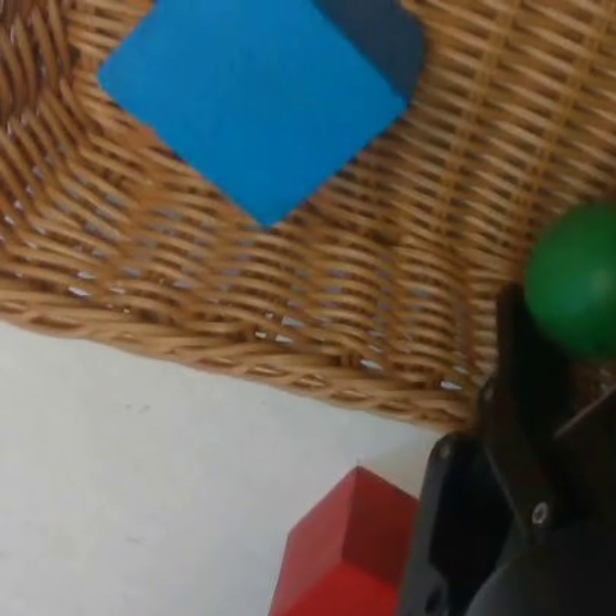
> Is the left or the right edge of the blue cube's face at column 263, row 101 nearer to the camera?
right
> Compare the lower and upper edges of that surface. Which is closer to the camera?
upper
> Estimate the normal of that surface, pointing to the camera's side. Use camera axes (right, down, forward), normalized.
[-0.17, 0.54, -0.82]
